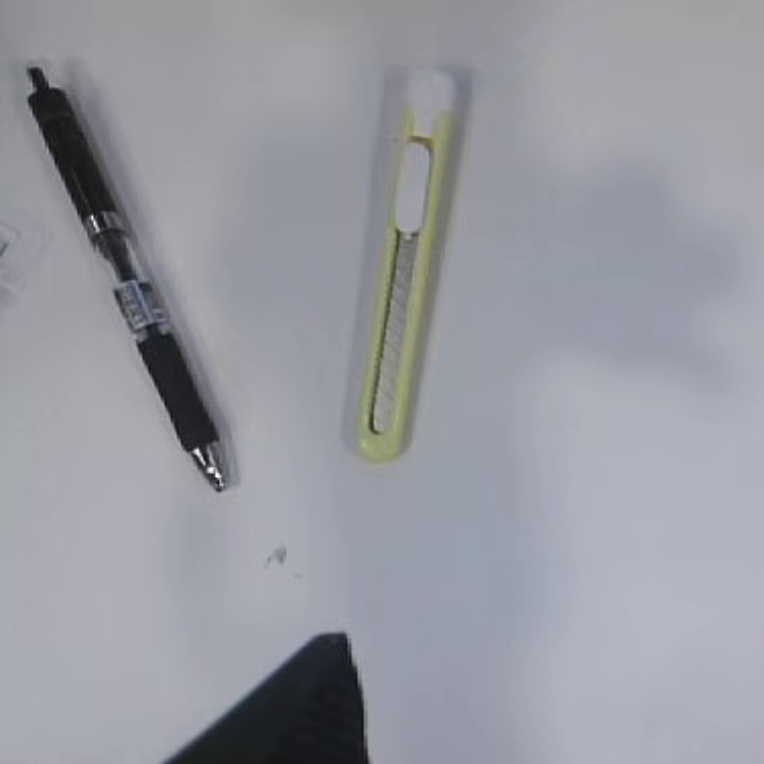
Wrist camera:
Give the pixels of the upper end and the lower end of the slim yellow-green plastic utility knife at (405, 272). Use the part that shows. (429, 69) and (381, 462)
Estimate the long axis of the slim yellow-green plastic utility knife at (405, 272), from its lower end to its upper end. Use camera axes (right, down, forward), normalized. (0.13, -0.99, -0.07)
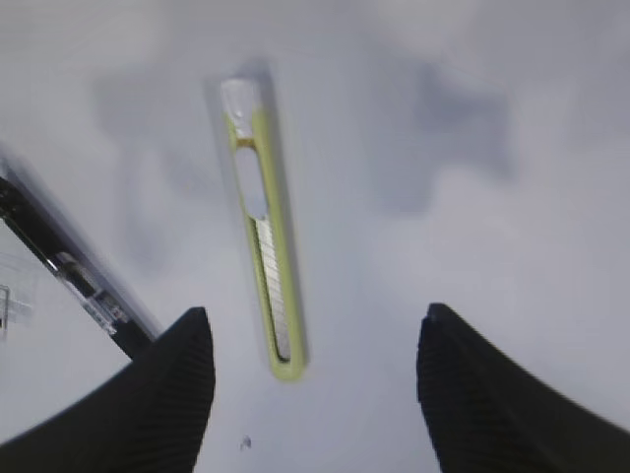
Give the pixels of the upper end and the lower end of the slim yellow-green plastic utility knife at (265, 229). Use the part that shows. (239, 78) and (292, 380)
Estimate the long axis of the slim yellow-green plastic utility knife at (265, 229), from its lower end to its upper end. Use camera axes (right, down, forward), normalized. (-0.13, -0.92, -0.36)
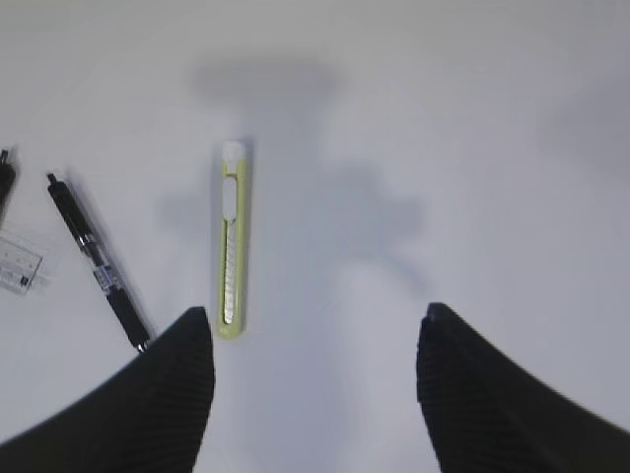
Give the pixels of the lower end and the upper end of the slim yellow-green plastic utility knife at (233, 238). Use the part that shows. (231, 338) and (234, 141)
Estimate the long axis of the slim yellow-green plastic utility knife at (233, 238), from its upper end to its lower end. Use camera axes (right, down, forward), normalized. (-0.01, 1.00, 0.01)
